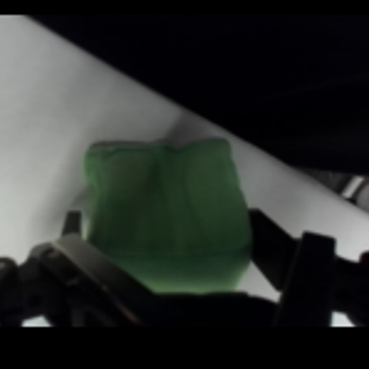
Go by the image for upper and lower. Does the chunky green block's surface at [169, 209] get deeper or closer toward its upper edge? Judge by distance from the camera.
deeper
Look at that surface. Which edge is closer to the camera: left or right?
the left edge
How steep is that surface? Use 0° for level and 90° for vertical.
36°
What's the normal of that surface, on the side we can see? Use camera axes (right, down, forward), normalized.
(0.17, -0.41, -0.90)
